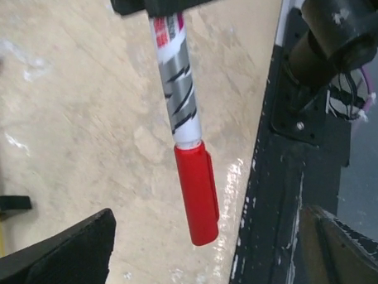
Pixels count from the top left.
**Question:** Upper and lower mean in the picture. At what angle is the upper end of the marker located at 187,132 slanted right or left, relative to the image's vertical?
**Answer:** 11 degrees left

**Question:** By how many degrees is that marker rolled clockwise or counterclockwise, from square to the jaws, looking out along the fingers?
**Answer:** 10 degrees counterclockwise

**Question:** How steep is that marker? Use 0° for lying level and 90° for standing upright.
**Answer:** 35 degrees

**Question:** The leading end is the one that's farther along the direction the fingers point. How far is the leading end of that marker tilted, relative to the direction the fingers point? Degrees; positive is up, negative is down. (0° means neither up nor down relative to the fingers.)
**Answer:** 62

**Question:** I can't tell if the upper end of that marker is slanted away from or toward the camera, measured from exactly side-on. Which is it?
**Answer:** toward the camera

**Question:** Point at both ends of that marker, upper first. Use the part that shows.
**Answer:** 165,15 and 209,243

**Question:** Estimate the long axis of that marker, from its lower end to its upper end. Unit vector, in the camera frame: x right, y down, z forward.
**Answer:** [-0.18, -0.94, -0.30]

